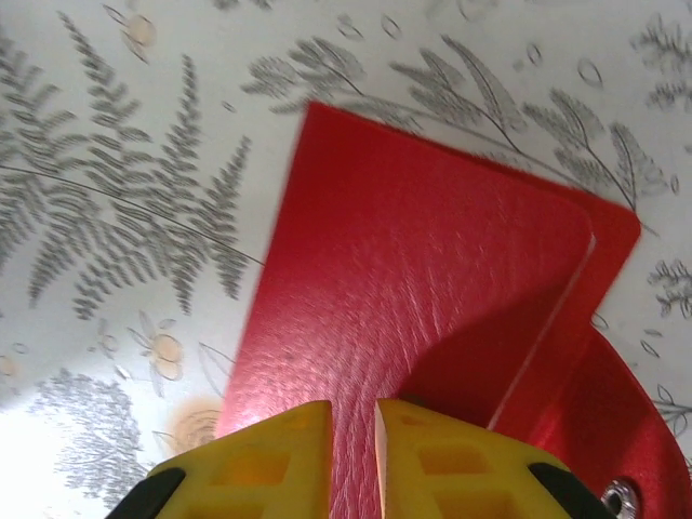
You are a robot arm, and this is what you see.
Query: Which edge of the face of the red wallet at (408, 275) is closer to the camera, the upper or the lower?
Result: the upper edge
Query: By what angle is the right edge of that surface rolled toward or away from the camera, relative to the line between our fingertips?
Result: toward the camera by 18°
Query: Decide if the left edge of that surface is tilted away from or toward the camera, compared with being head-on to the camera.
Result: away from the camera
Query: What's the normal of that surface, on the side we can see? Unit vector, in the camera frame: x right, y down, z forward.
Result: (-0.30, 0.20, -0.93)
